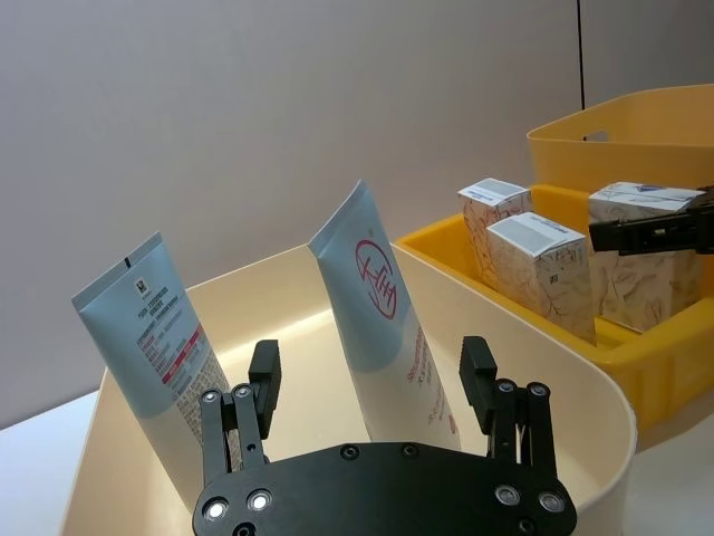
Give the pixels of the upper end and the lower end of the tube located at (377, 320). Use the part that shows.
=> (336, 189) and (420, 461)
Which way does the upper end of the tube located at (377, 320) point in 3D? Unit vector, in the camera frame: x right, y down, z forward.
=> [-0.29, -0.93, -0.25]
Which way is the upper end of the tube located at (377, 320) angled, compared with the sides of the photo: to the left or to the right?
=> Left.
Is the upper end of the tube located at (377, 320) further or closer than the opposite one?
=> Closer.
